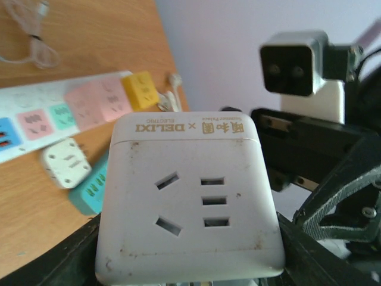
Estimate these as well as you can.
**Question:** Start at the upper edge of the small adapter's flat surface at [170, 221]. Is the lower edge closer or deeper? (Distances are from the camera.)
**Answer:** Closer

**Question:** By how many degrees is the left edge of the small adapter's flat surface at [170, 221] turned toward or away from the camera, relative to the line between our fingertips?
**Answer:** 3 deg toward the camera

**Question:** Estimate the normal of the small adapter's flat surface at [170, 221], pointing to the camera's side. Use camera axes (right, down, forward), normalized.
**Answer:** [0.05, -0.50, -0.86]

